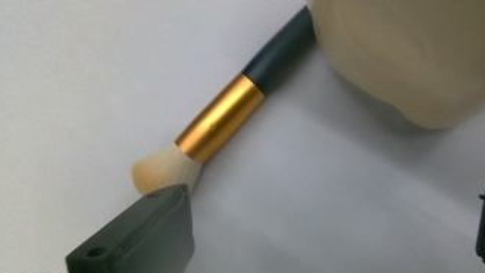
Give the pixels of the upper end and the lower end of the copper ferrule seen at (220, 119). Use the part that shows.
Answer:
(252, 83) and (187, 156)
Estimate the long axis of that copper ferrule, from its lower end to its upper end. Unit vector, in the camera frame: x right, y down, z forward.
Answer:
x=0.66, y=-0.75, z=0.02
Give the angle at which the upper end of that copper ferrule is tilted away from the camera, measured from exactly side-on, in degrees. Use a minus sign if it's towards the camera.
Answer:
1
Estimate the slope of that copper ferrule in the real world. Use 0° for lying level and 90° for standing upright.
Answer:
5°.
